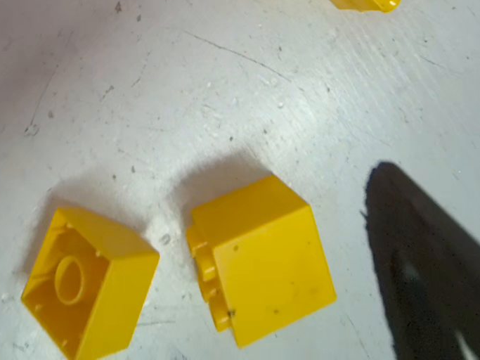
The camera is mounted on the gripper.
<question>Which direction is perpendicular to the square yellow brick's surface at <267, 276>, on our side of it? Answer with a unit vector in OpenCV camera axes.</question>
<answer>(0.31, 0.34, -0.89)</answer>
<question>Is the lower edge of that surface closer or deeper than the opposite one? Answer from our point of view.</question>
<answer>Deeper</answer>
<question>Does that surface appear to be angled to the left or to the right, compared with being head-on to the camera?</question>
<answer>Right</answer>
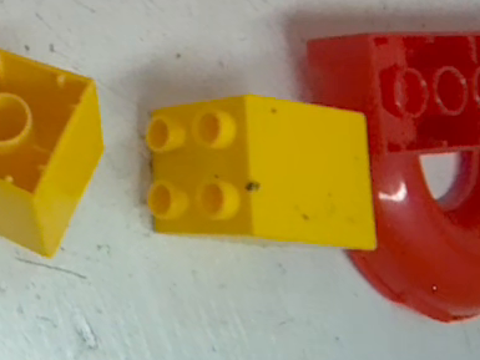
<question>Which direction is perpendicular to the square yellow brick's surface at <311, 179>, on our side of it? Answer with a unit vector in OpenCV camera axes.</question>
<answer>(0.72, -0.05, -0.69)</answer>
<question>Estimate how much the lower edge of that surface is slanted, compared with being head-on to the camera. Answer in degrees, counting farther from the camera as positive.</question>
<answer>-5</answer>
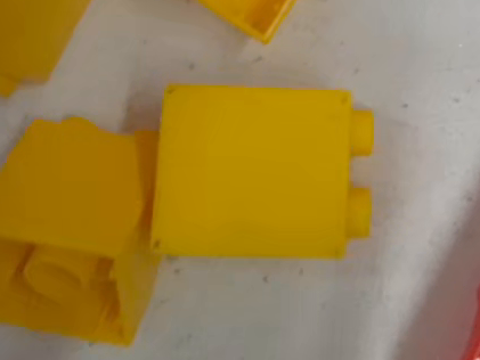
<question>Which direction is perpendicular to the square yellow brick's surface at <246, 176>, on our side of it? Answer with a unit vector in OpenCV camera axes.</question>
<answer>(-0.17, 0.02, -0.99)</answer>
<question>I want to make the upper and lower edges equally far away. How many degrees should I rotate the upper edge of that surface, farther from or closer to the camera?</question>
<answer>Turn it farther from the camera by 1°</answer>
